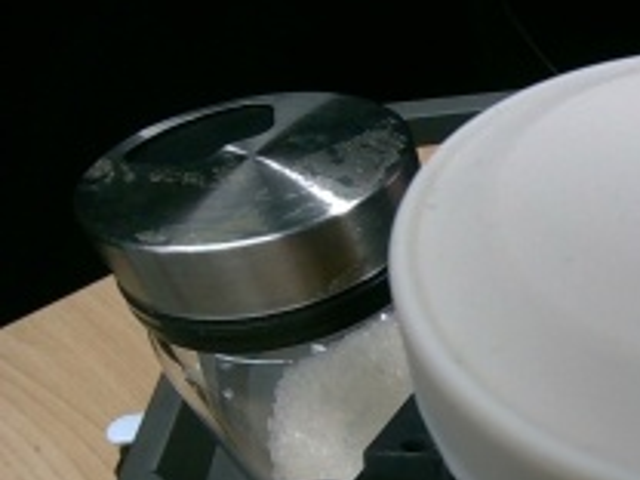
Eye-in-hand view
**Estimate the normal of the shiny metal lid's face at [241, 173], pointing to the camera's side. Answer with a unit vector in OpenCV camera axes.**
[-0.27, -0.78, -0.56]

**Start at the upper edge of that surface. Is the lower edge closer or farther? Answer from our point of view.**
Closer

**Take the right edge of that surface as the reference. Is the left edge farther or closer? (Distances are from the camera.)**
Farther

